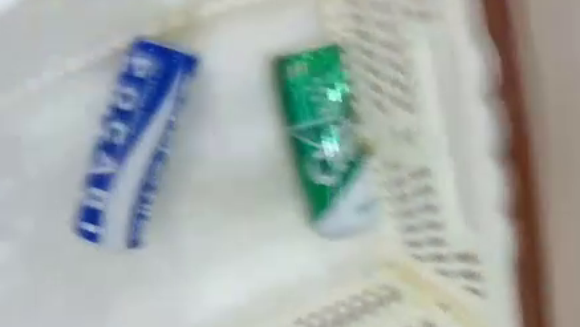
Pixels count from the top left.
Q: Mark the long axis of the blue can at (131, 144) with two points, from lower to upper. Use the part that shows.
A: (105, 247) and (166, 45)
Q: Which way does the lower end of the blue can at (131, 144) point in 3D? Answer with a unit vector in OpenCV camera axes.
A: [-0.32, 0.95, 0.01]
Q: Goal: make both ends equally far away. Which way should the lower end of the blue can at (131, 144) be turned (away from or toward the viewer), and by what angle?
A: Turn it toward the viewer by 4°
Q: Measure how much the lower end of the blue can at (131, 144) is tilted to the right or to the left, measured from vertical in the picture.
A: To the left by 17°
